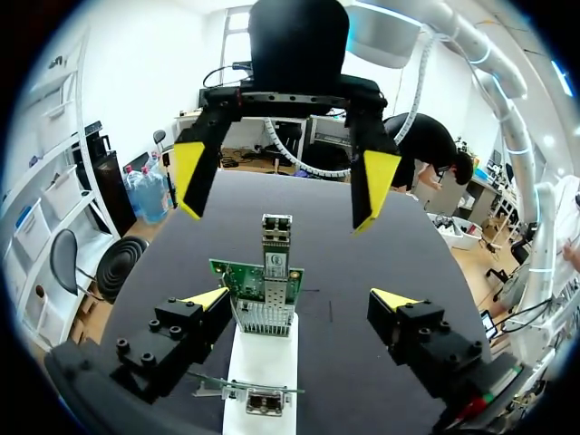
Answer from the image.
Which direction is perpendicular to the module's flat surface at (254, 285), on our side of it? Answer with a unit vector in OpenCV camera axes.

(-0.06, 0.52, -0.85)

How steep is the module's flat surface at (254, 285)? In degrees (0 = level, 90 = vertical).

84 degrees

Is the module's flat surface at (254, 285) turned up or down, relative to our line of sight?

down

